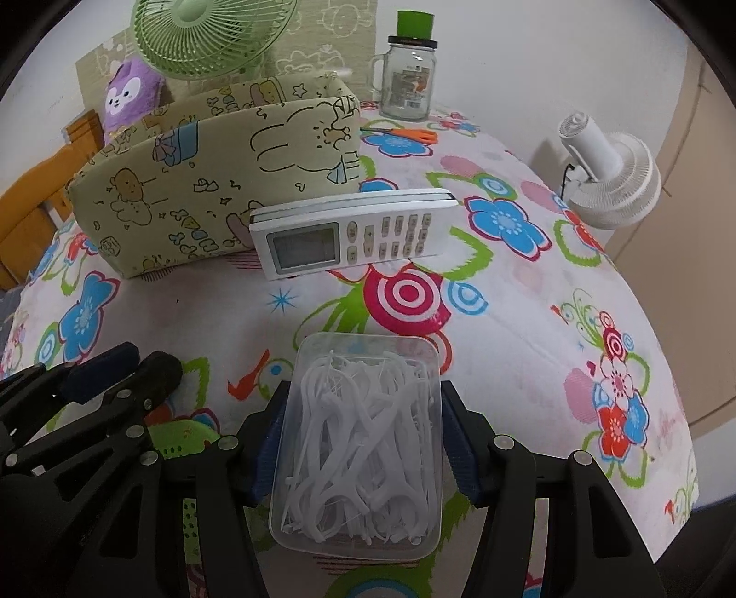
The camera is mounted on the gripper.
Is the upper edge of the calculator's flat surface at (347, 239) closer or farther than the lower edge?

closer

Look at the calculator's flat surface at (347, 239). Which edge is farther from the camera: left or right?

right

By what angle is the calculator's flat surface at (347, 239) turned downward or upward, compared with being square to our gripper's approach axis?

42° down

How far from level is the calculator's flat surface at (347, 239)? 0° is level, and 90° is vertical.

90°

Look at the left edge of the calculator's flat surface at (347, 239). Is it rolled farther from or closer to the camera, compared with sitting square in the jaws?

closer

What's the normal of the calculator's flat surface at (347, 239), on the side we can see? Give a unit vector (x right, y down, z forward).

[0.23, 0.79, -0.57]

